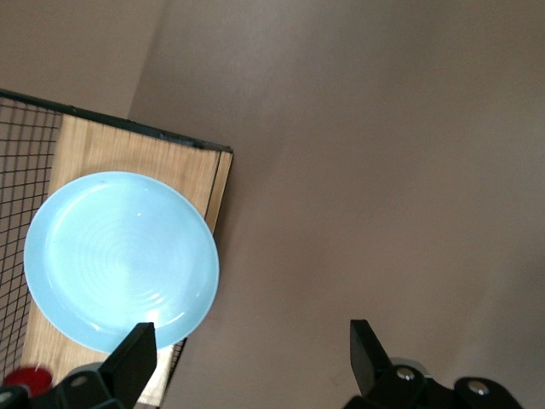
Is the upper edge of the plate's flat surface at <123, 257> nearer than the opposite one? yes
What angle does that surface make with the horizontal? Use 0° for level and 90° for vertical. 2 degrees
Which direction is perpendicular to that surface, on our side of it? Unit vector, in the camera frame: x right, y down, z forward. [0.03, 0.21, -0.98]
